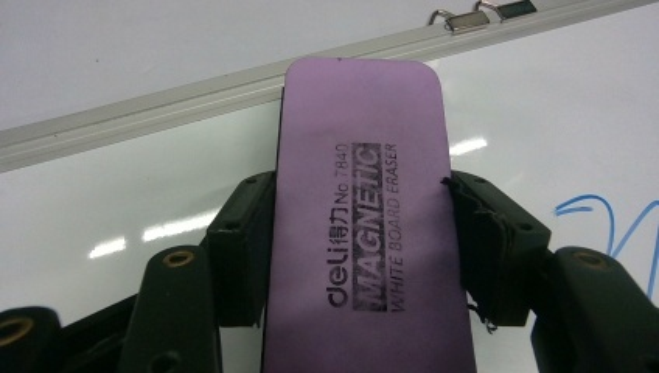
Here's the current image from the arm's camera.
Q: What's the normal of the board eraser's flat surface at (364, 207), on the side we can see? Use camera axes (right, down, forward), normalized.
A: x=0.05, y=-0.36, z=-0.93
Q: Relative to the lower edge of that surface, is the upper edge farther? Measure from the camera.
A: Yes.
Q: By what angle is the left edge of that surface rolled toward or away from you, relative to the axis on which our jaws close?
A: 3 deg toward me.
